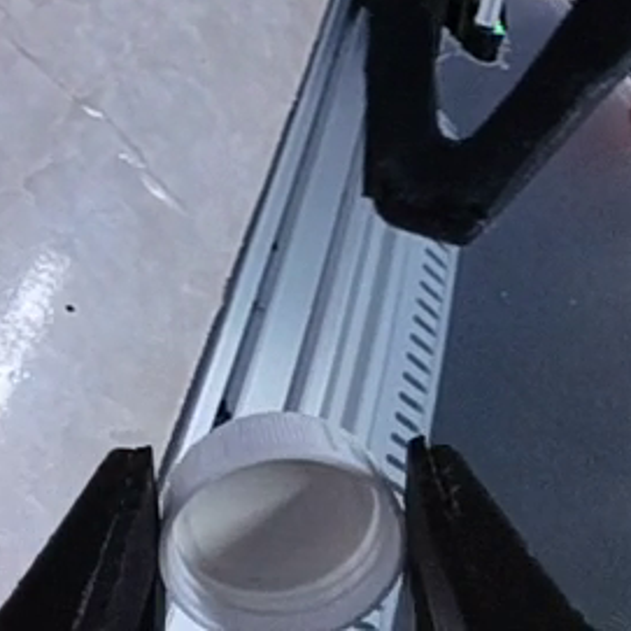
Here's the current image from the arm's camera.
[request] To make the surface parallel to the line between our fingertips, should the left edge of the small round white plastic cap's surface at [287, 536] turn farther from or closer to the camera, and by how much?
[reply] Turn it farther from the camera by 7 deg
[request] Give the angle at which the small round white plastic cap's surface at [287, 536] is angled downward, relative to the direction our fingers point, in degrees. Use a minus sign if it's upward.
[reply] -24
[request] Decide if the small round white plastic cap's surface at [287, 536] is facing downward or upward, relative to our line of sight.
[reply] Down
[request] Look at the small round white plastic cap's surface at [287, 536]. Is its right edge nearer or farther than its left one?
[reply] Farther
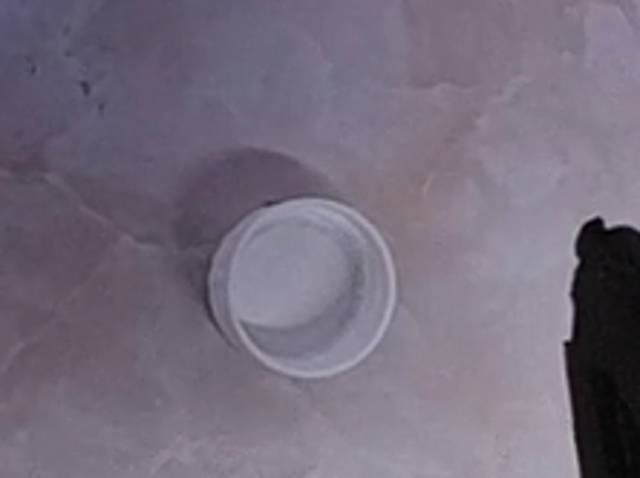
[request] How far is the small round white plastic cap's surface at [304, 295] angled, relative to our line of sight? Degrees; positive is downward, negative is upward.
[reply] 6
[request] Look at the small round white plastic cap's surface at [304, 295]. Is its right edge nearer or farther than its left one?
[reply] Farther
